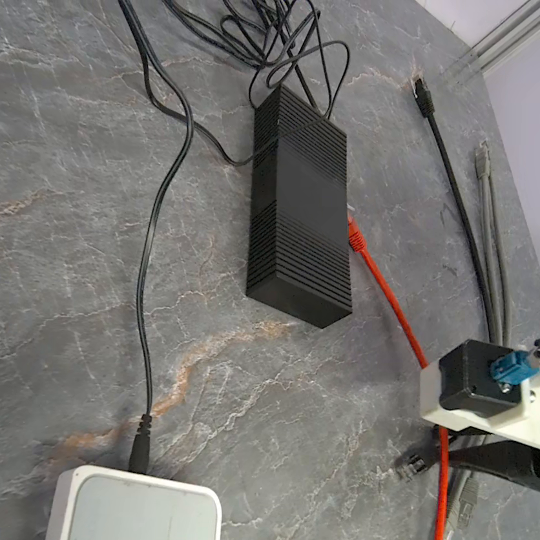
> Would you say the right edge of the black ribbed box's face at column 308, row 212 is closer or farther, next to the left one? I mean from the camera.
farther
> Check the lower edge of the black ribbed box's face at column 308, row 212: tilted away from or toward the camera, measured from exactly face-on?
toward
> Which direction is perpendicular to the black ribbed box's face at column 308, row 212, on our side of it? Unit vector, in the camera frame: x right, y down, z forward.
[0.64, -0.40, -0.66]
